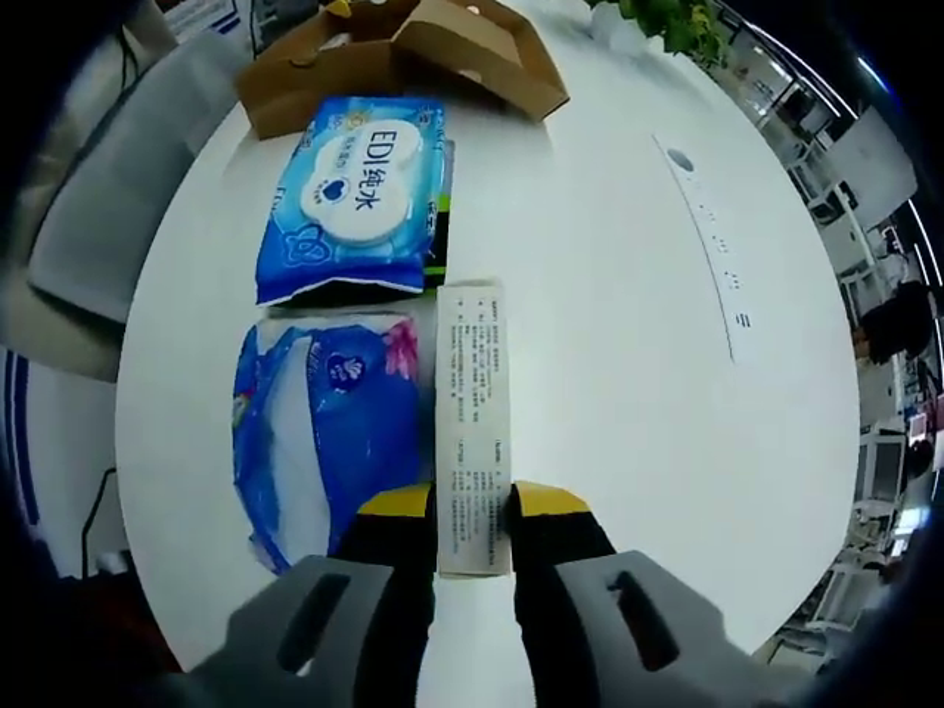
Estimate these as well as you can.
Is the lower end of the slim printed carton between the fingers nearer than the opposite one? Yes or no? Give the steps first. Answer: Ends: lower (473, 577); upper (473, 280)
Axis, upper to lower (right, down, forward): x=0.00, y=0.93, z=-0.37
Result: yes
